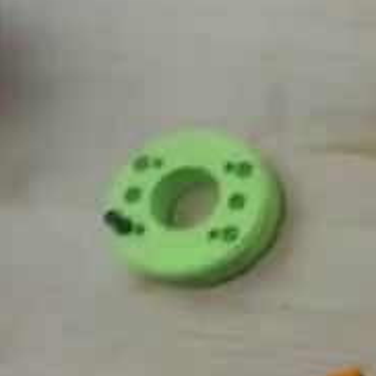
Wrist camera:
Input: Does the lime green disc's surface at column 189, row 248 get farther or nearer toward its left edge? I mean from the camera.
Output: Farther
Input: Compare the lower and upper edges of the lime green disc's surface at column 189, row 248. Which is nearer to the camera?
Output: The lower edge
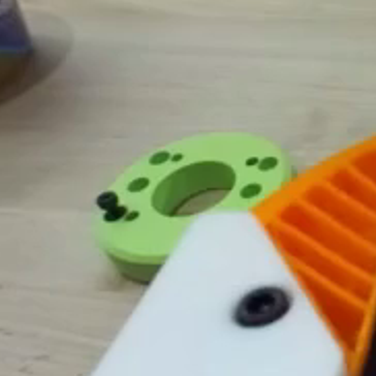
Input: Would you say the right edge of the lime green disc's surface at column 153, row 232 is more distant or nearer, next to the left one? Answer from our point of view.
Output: Nearer
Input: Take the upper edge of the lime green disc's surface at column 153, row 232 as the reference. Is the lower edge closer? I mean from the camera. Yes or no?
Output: Yes
